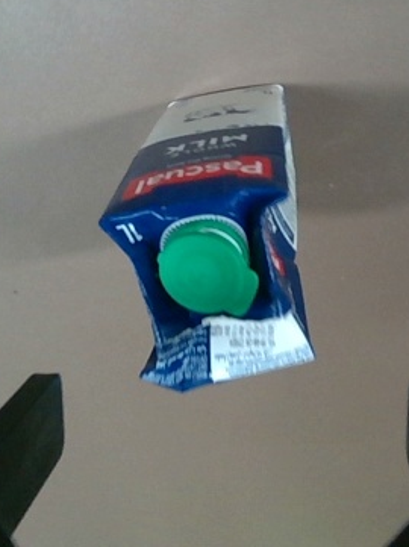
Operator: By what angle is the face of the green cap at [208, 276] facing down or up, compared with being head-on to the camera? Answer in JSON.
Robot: {"direction": "down", "degrees": 27}
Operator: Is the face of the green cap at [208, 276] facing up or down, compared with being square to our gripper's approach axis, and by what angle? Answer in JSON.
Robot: {"direction": "down", "degrees": 13}
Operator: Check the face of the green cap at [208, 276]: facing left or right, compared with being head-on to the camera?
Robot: left
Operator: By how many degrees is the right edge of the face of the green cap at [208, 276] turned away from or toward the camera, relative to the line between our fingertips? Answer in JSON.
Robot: {"direction": "toward", "degrees": 3}
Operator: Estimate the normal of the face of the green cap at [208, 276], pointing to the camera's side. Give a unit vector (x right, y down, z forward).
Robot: (-0.15, 0.44, -0.89)
